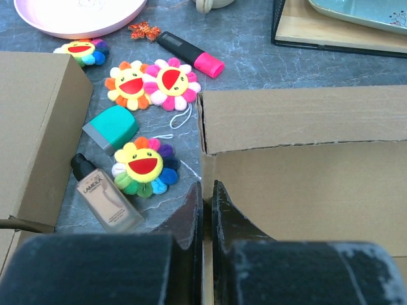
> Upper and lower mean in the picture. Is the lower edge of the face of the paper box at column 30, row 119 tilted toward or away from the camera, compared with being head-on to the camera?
Toward
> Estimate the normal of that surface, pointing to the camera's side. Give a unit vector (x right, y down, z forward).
x=0.00, y=-0.40, z=-0.92
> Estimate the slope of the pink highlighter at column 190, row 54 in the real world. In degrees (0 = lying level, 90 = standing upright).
3°
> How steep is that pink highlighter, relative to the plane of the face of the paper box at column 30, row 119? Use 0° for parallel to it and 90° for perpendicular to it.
4°
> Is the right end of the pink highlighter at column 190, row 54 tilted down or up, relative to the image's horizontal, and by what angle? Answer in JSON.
{"direction": "down", "degrees": 31}
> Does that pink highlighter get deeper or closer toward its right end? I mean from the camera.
Closer
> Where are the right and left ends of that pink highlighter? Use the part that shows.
column 221, row 72 and column 158, row 35
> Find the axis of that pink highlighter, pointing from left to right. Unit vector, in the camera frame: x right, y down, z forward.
x=0.76, y=0.56, z=-0.33
